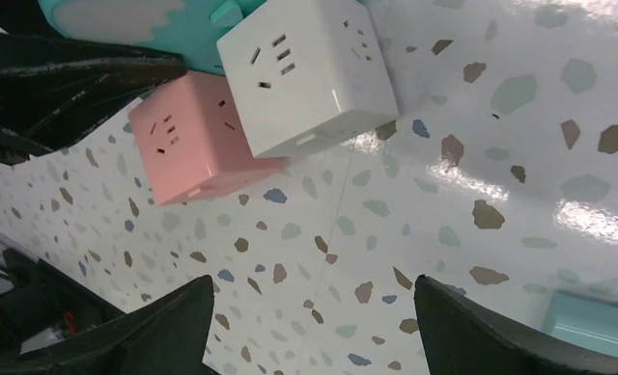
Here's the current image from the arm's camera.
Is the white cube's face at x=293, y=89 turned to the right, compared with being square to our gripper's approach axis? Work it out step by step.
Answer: Normal (right, down, forward): [-0.52, 0.12, -0.85]
Fingers: [0.02, -0.68, 0.73]
Result: no
